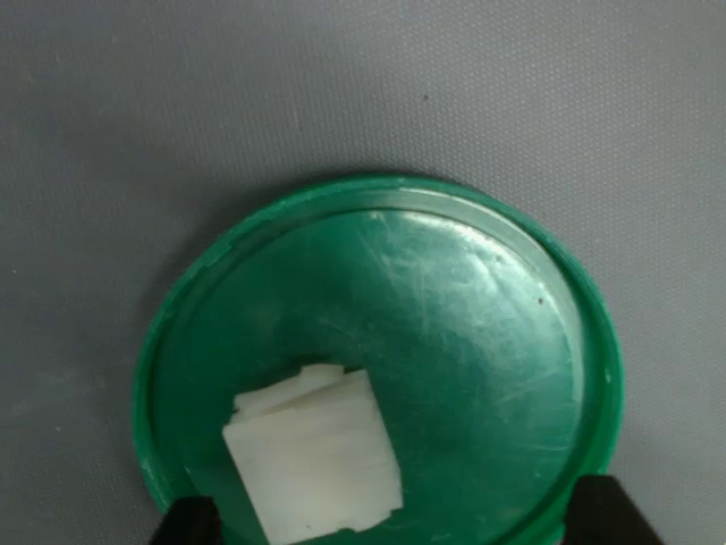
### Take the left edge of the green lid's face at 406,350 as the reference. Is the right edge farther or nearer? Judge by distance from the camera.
Farther.

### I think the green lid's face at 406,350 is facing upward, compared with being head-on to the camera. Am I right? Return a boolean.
False

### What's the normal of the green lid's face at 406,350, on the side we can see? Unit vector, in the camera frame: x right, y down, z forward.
(0.07, 0.29, -0.95)

